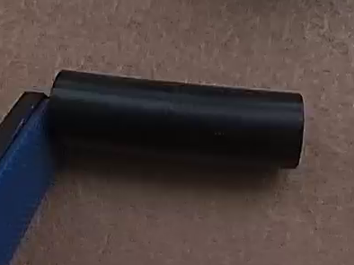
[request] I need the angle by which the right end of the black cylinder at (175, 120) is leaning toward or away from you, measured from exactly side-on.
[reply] 6° toward
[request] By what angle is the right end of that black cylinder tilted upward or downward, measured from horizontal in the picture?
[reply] 8° down
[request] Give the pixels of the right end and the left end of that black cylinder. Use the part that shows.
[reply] (303, 134) and (47, 100)
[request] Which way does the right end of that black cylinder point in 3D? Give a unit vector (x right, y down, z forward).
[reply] x=0.99, y=0.12, z=-0.10
